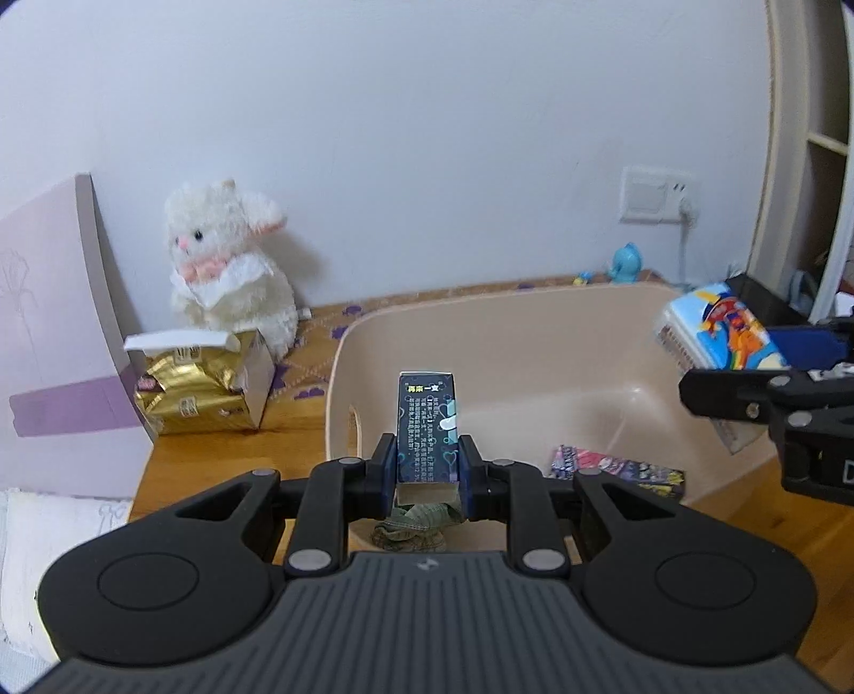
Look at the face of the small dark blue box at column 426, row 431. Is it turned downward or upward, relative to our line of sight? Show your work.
Normal (right, down, forward): [0.00, -0.65, -0.76]
Result: Up.
